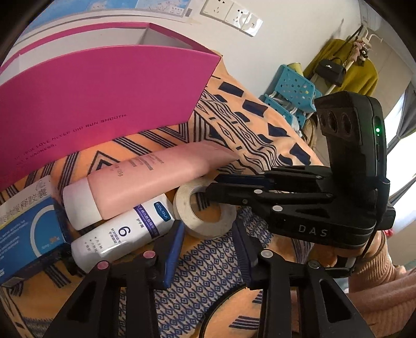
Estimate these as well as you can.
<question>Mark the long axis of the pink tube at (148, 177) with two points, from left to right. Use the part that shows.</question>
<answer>(66, 212) and (234, 147)</answer>
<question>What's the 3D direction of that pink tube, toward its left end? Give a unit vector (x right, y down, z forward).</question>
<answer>(-0.69, 0.29, -0.66)</answer>
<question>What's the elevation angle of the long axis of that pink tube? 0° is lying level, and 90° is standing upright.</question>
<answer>3 degrees.</answer>
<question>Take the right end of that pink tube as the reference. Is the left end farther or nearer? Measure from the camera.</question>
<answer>Nearer.</answer>
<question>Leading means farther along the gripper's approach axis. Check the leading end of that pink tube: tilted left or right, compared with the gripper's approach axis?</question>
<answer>Right.</answer>
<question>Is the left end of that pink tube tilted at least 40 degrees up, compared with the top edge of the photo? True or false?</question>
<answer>False.</answer>
